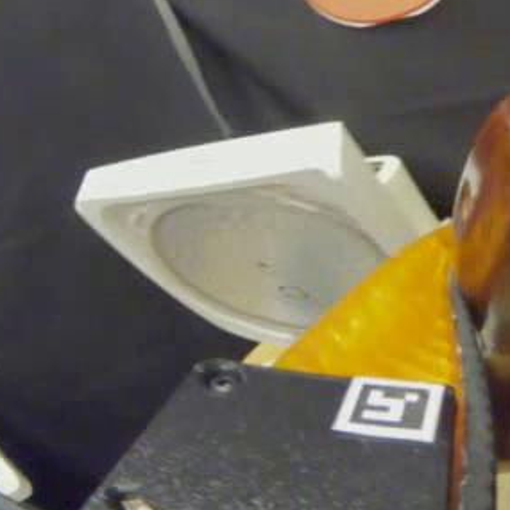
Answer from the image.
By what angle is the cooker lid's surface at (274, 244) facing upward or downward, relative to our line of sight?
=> 57 deg downward
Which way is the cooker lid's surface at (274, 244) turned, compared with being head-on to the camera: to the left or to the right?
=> to the left
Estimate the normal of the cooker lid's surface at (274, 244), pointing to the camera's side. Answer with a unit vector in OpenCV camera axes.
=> x=-0.27, y=0.82, z=-0.50
